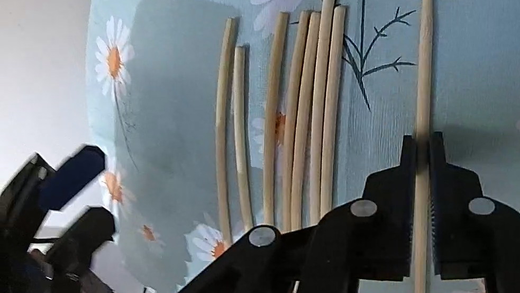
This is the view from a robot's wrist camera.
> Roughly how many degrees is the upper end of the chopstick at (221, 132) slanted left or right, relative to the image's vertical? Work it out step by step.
Ends: upper (231, 17); lower (227, 246)
Result: right by 1°
